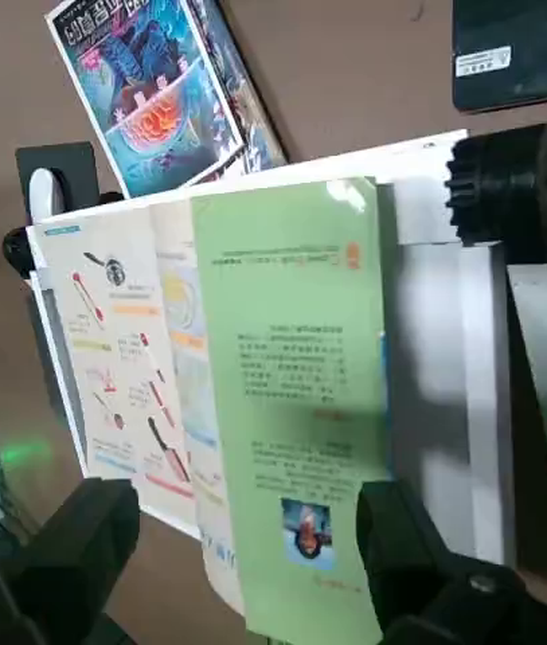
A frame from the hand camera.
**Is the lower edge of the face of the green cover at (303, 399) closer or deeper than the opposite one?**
Deeper.

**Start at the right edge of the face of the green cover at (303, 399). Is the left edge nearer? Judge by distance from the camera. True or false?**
False.

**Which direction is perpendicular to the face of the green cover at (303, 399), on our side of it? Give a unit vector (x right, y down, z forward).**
x=-0.47, y=0.24, z=-0.85

